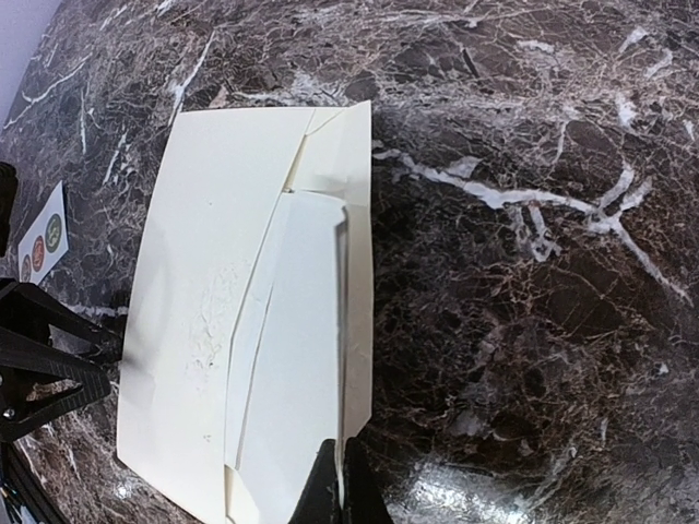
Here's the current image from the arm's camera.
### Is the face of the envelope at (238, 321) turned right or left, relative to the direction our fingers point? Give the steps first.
Normal (right, down, forward): [-0.38, -0.13, -0.91]
Fingers: [-0.02, -0.43, 0.90]
Result: Left.

